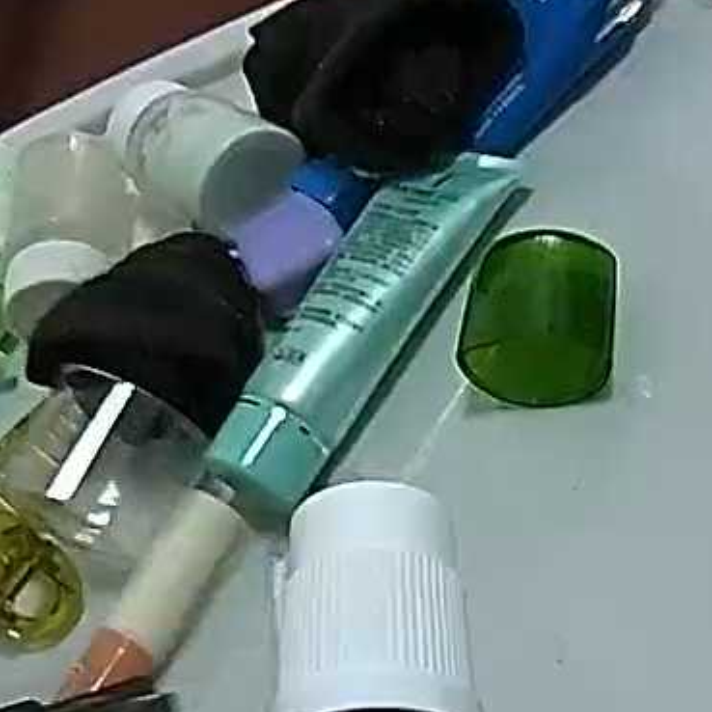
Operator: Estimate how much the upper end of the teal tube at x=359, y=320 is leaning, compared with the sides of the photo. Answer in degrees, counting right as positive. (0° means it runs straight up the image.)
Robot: 36
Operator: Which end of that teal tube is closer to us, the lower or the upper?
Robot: lower
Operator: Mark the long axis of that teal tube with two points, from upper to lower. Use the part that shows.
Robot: x=488, y=142 and x=233, y=501
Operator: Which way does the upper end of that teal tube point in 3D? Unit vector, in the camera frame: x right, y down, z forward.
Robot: (0.54, -0.77, 0.34)
